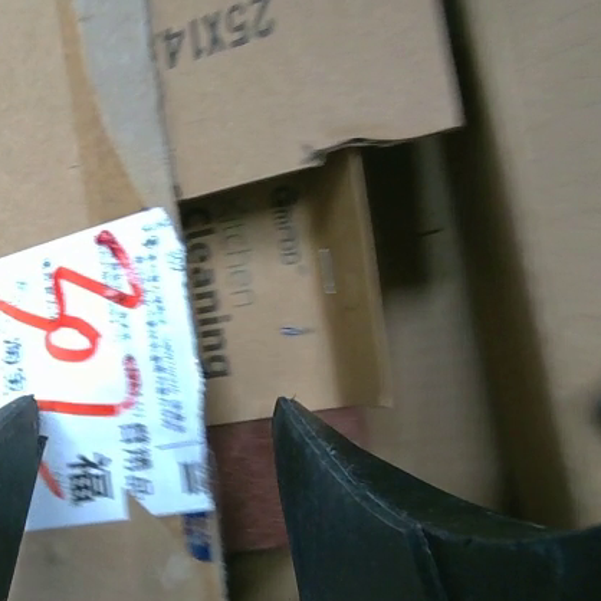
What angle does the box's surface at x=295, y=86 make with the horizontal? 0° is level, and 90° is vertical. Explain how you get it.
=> Normal (right, down, forward): [-0.08, -0.10, -0.99]
Up: [0.03, -0.10, -0.99]
Result: 6°
